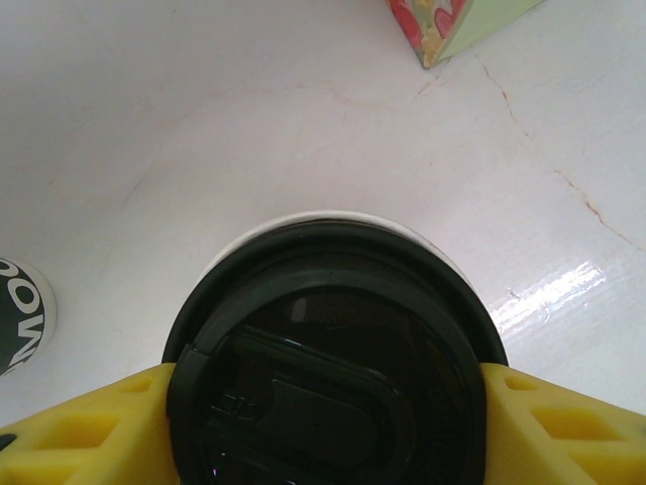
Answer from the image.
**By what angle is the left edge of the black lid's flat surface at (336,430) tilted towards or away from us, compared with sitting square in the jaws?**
0°

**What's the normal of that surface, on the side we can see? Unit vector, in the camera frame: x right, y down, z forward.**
x=-0.02, y=0.01, z=-1.00

